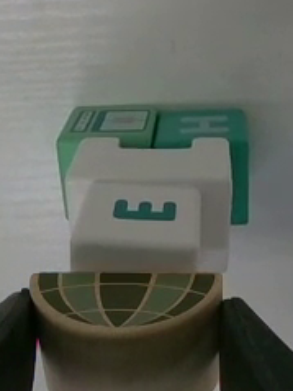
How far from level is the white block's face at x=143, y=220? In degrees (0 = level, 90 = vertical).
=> 85 deg
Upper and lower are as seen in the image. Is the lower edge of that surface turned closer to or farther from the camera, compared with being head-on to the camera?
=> Closer
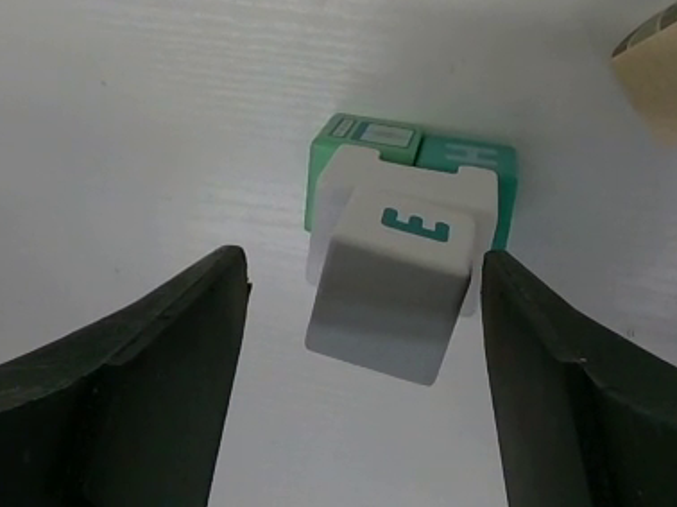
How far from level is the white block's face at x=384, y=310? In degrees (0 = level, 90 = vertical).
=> 16 deg
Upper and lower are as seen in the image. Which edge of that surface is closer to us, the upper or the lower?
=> Upper
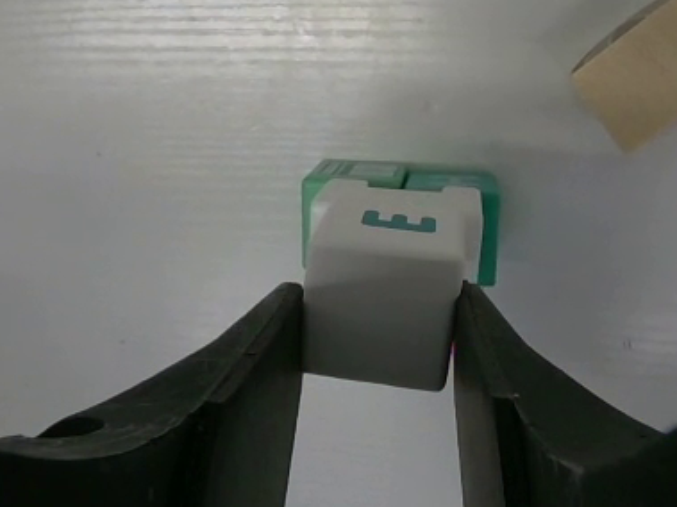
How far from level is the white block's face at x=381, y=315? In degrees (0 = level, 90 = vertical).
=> 3 deg
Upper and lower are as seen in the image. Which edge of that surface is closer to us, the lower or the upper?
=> Upper
